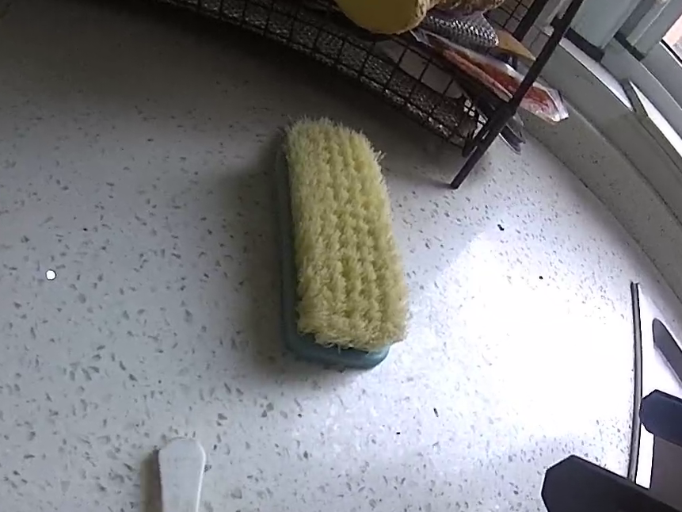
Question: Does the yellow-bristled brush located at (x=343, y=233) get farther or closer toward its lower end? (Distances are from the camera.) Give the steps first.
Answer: Ends: lower (x=357, y=352); upper (x=321, y=117)
Axis, upper to lower (right, down, forward): (0.09, 0.85, -0.51)
Result: closer

